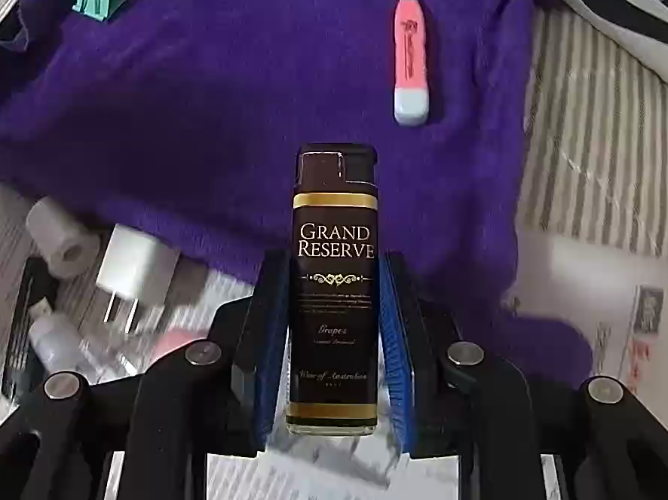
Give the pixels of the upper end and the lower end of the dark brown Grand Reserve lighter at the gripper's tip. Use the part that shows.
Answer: column 337, row 144 and column 330, row 435
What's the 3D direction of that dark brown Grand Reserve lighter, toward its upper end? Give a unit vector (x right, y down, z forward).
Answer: x=0.02, y=-0.98, z=0.20
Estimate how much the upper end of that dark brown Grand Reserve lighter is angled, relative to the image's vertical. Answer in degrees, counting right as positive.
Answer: 1
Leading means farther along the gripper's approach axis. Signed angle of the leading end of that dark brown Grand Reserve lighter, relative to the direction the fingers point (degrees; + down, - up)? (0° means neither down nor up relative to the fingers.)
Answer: -51
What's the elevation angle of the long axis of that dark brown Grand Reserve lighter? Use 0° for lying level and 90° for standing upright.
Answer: 5 degrees
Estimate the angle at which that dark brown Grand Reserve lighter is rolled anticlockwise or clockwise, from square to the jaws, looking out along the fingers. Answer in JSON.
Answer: {"direction": "clockwise", "degrees": 2}
